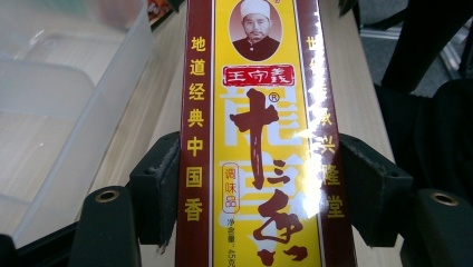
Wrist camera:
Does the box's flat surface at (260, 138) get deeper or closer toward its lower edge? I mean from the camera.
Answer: closer
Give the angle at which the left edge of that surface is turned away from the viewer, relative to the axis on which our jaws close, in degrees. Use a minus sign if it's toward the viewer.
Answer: 0
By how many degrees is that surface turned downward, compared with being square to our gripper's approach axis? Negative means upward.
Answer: -32
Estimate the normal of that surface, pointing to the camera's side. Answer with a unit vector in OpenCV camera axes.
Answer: [0.00, -0.25, -0.97]
